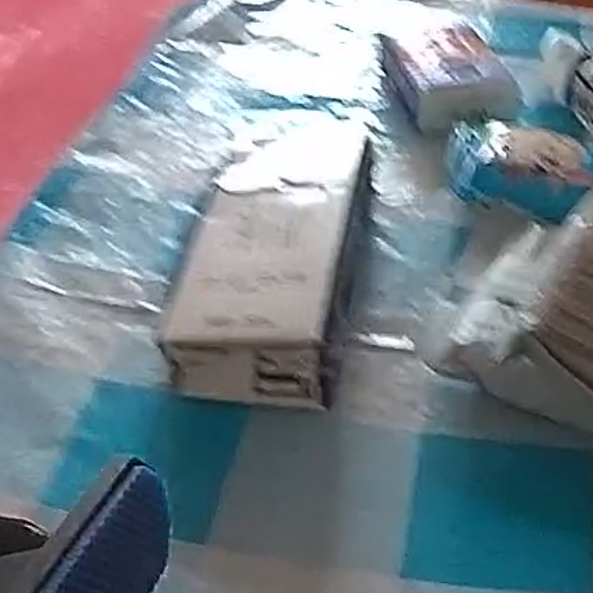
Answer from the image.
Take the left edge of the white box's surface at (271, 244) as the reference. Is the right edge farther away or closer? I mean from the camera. Closer
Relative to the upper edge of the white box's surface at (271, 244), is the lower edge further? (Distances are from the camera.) No
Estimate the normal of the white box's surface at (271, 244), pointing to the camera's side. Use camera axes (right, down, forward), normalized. (-0.18, -0.74, -0.65)
